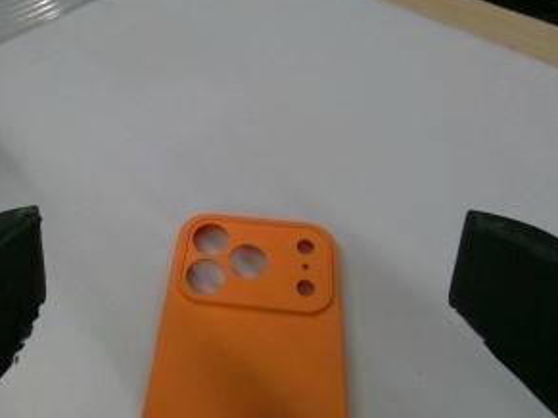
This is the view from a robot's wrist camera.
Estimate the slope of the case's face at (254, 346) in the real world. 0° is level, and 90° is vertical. 1 degree.
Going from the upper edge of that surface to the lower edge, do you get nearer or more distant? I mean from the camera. Nearer.
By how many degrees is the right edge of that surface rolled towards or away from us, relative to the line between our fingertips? Towards by 4 degrees.
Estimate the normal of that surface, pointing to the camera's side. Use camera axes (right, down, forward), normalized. [0.08, -0.54, -0.83]
